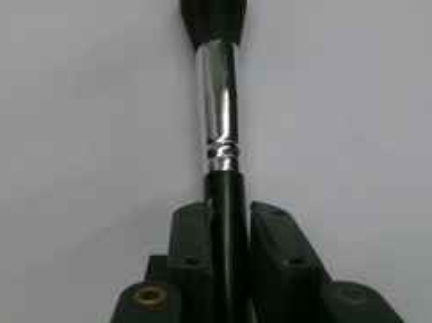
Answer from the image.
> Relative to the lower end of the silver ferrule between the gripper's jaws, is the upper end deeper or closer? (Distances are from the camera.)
deeper
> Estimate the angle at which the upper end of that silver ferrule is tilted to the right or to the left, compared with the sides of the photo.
to the left by 3 degrees
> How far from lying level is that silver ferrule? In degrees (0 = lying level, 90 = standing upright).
5 degrees
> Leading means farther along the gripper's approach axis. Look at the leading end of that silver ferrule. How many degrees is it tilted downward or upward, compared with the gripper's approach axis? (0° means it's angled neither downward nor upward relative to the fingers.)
upward by 58 degrees
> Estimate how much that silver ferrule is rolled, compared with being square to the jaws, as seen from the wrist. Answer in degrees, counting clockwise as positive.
-2
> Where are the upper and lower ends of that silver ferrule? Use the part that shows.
(215, 40) and (222, 170)
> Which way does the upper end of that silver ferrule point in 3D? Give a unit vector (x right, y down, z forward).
[-0.05, -0.93, 0.37]
